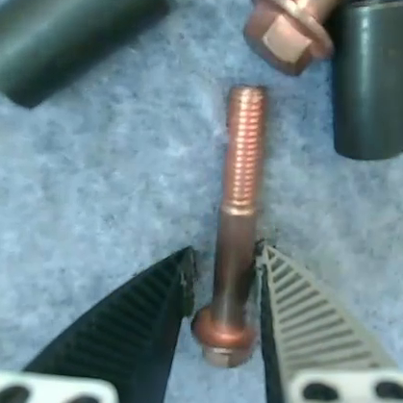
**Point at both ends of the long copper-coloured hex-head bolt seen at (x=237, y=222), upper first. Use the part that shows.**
(x=253, y=86) and (x=221, y=366)

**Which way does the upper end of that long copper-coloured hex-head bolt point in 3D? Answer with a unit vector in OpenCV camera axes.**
x=0.08, y=-0.94, z=-0.35

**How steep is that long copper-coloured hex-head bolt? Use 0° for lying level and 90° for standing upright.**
8 degrees

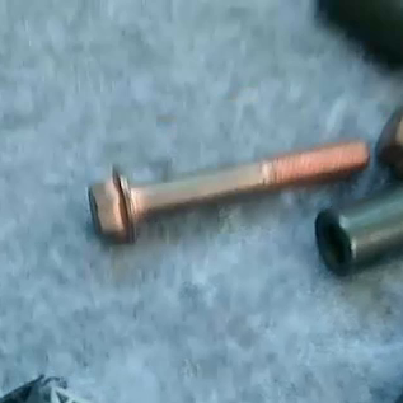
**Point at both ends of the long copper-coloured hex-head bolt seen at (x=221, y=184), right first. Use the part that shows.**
(x=370, y=153) and (x=91, y=212)

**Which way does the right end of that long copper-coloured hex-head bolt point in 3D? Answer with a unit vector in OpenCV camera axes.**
x=0.94, y=-0.18, z=0.31

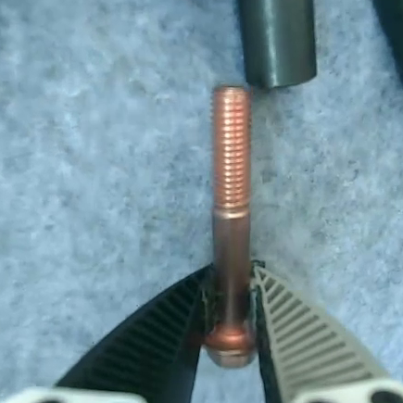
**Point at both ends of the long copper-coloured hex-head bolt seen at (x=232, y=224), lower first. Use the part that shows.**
(x=233, y=367) and (x=231, y=86)

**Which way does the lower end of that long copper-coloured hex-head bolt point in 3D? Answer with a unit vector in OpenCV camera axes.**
x=0.03, y=0.93, z=0.36

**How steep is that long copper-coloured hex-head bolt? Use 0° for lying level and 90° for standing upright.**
6 degrees

